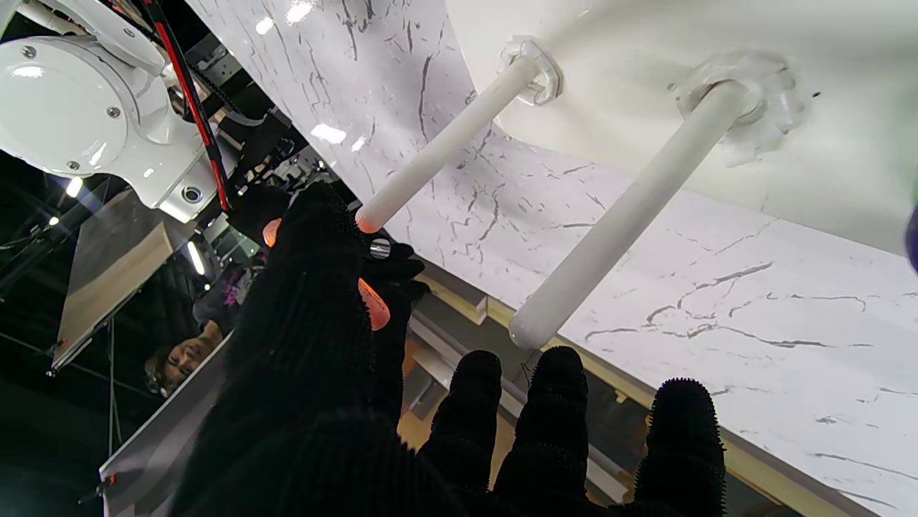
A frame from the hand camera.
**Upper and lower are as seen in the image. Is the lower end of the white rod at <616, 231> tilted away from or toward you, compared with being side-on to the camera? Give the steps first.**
Ends: lower <516, 344>; upper <743, 86>
Axis, upper to lower (right, down, forward): (-0.68, 0.71, -0.17)
Result: Toward.

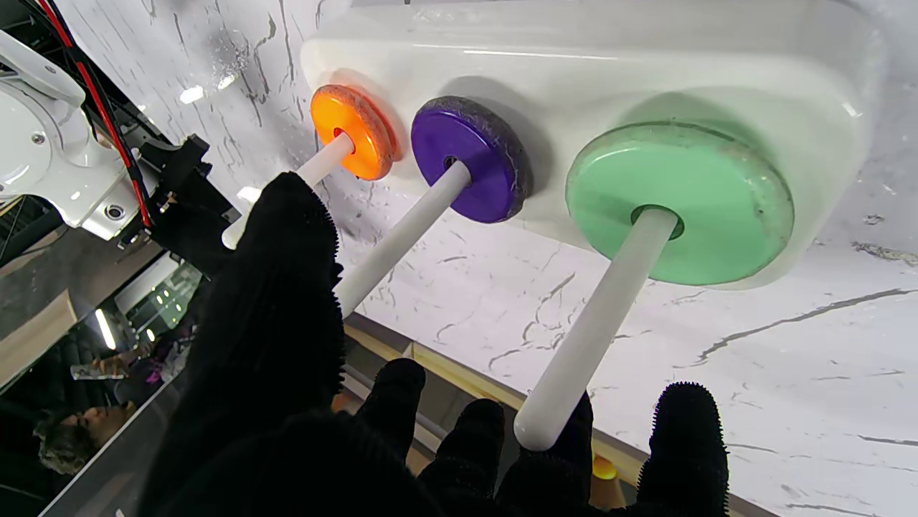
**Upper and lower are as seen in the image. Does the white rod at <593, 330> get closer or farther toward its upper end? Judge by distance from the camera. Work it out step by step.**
Ends: upper <663, 209>; lower <525, 447>
Axis, lower to upper (right, down, forward): (0.57, -0.72, 0.39)
Result: Farther.

